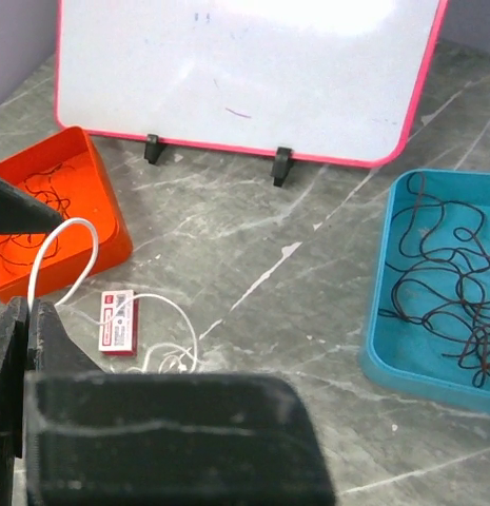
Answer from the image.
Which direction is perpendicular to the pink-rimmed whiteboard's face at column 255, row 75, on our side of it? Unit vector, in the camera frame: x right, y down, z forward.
[-0.33, 0.23, -0.92]

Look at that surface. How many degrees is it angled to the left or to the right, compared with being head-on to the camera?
18° to the left

